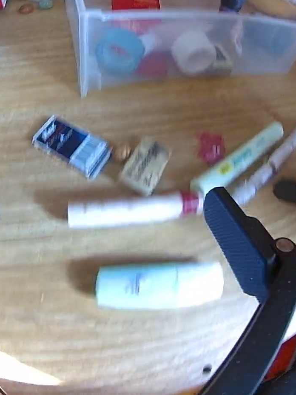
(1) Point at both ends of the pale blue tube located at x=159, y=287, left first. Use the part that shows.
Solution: x=95, y=287 and x=224, y=281
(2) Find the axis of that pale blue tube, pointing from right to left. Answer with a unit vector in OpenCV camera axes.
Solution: (-0.98, -0.04, -0.21)
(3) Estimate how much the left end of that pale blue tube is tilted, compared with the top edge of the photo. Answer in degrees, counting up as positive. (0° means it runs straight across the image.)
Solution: -3
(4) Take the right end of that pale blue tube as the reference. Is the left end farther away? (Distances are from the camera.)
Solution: nope
